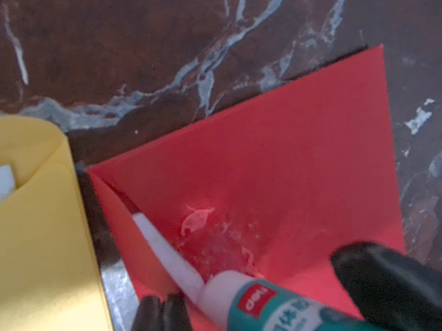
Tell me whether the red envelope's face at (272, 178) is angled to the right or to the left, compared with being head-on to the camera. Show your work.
Normal (right, down, forward): (0.41, 0.27, -0.87)
Result: right
